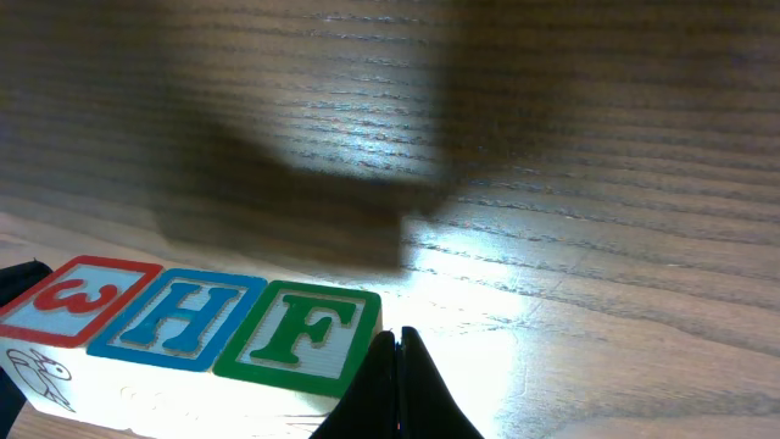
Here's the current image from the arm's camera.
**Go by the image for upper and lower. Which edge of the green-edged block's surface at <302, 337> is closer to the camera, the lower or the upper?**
the lower edge

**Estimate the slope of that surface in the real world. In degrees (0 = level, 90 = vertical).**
80 degrees

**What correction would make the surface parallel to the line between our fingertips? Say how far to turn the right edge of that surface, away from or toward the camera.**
turn it 2 degrees away from the camera

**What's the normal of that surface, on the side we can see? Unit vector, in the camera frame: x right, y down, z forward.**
x=-0.02, y=-0.82, z=-0.57

